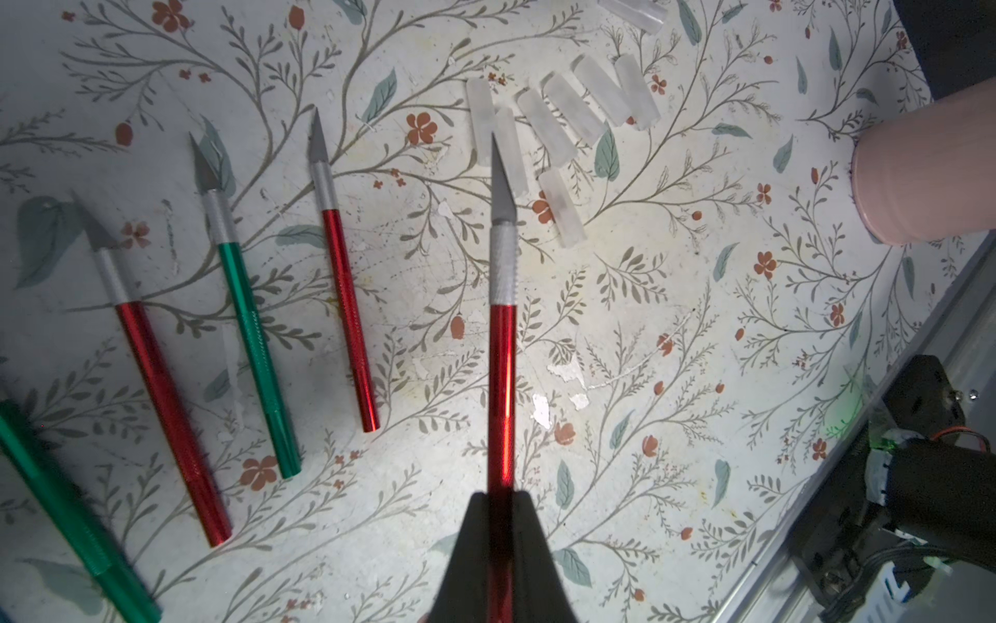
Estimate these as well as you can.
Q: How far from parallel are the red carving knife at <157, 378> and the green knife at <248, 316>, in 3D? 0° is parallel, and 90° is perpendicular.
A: 4 deg
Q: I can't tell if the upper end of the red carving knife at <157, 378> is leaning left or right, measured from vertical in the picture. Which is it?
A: left
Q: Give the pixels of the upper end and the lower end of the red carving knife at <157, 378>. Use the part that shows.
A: <83, 195> and <223, 541>
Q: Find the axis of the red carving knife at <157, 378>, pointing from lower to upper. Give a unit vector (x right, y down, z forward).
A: (-0.33, -0.94, -0.07)
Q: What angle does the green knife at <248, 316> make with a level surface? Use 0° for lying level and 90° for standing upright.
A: 0 deg
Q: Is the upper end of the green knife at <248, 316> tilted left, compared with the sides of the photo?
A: yes
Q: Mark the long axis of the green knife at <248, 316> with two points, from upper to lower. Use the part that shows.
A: <197, 135> and <293, 475>
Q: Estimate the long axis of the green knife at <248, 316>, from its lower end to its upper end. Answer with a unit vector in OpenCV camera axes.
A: (-0.27, -0.96, -0.04)
